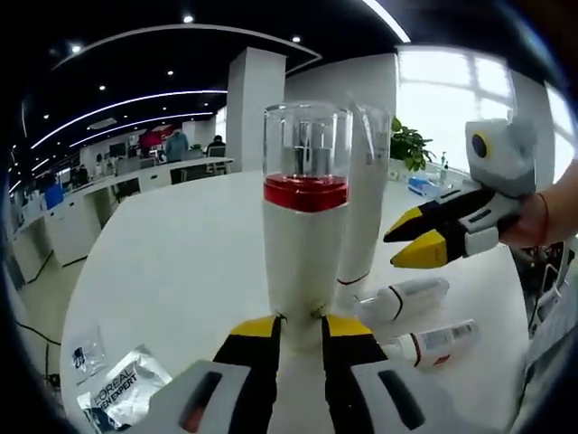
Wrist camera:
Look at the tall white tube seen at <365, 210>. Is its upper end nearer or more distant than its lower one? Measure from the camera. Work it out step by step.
Ends: upper <373, 106>; lower <343, 313>
Axis, lower to upper (right, down, forward): [0.03, -0.95, -0.31]
Result: Nearer
